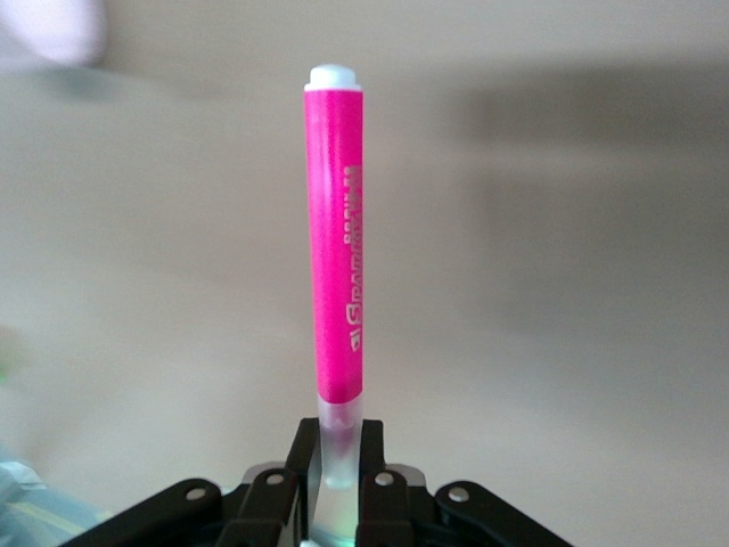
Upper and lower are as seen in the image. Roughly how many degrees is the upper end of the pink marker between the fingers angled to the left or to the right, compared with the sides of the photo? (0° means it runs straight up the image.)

Left by 1°.

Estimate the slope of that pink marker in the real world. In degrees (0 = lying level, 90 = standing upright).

8°.

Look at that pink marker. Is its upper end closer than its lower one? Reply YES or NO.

YES

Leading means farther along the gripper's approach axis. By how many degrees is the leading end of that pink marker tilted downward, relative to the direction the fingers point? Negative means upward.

69

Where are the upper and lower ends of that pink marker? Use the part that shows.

[332, 65] and [342, 488]

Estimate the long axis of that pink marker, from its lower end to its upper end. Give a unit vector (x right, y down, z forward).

(0.00, -0.91, -0.42)

